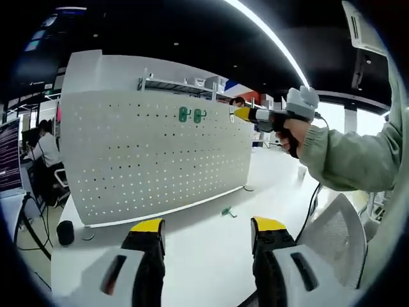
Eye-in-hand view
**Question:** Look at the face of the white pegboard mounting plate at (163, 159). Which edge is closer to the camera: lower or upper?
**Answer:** Upper

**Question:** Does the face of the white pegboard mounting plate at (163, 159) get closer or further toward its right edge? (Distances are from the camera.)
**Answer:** Further

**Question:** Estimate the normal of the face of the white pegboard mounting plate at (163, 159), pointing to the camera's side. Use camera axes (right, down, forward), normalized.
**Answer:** x=0.60, y=0.21, z=-0.78

